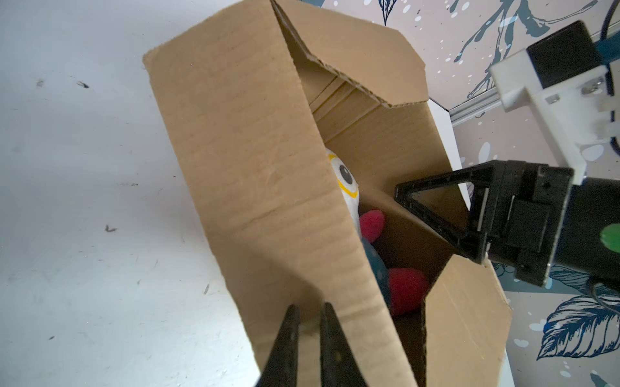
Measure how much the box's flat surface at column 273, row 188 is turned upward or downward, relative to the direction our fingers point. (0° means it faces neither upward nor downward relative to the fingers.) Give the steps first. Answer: Normal (right, down, forward): (-0.12, 0.06, -0.99)
Fingers: (-0.02, -0.47, 0.88)
Result: up by 25°
